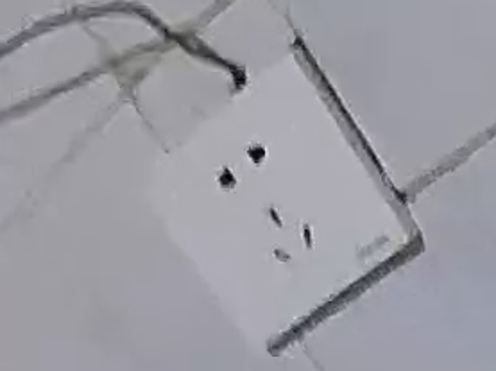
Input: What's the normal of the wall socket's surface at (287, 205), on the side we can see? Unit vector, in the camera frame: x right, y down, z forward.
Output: (-0.52, 0.30, -0.80)
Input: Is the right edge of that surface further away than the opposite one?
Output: no
